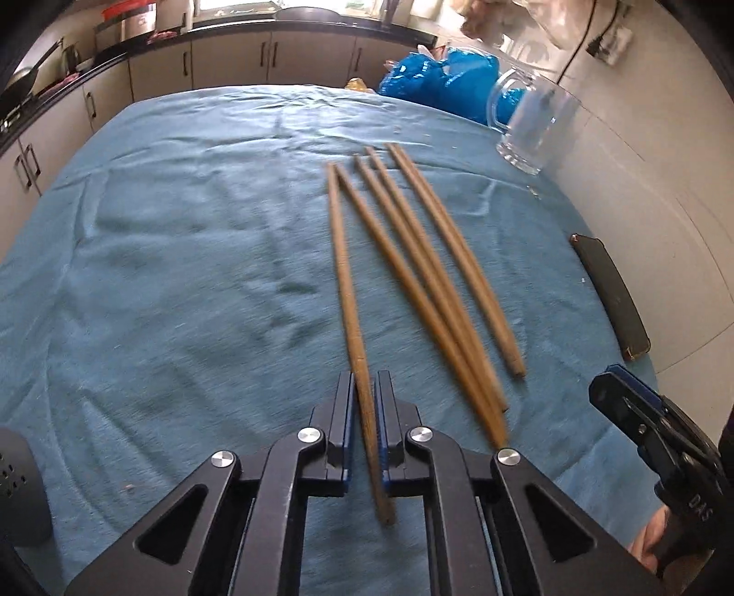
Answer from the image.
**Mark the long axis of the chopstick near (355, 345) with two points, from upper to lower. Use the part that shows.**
(329, 163) and (386, 525)

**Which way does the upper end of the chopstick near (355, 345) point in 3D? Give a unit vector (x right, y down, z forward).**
(-0.16, -0.86, 0.49)

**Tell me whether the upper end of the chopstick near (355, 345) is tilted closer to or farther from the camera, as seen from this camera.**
Farther from the camera

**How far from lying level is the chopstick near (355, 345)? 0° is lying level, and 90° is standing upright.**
0 deg

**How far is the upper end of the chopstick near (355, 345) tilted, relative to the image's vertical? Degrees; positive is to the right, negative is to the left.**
-9

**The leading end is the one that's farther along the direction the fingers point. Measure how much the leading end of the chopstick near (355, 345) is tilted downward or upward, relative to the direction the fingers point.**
Upward by 46 deg

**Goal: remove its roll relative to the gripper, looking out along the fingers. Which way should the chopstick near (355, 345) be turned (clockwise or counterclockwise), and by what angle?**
Turn it clockwise by 12 deg

